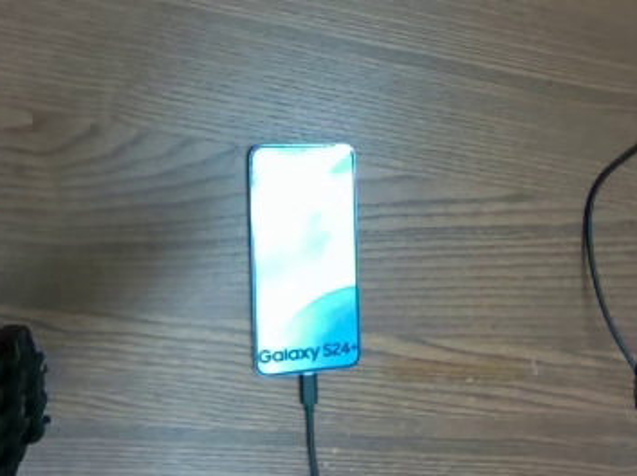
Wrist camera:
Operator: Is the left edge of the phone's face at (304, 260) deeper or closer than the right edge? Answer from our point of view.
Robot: Closer
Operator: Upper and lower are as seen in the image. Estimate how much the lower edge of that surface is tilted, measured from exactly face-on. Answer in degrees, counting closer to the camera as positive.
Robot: -8
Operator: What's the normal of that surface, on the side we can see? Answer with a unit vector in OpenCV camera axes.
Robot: (0.24, 0.10, -0.97)
